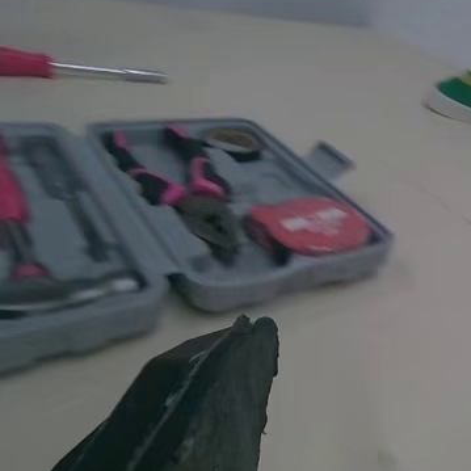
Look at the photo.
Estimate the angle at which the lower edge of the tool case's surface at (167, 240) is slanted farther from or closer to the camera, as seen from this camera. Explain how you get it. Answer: Normal (right, down, forward): x=-0.01, y=-0.84, z=-0.55
Result: 57° closer
